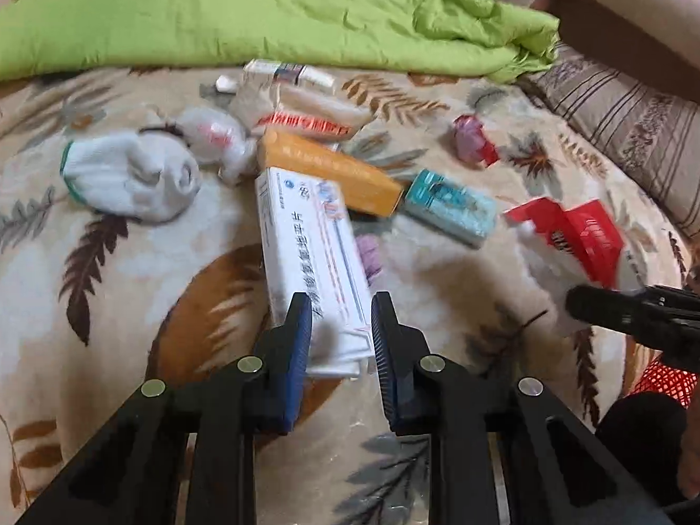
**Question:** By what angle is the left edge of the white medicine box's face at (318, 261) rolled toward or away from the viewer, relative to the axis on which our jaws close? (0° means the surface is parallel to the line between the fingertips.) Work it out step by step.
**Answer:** Normal (right, down, forward): [0.57, -0.40, -0.72]
Line between the fingertips: [1.00, 0.00, 0.03]
Result: Toward by 33 deg

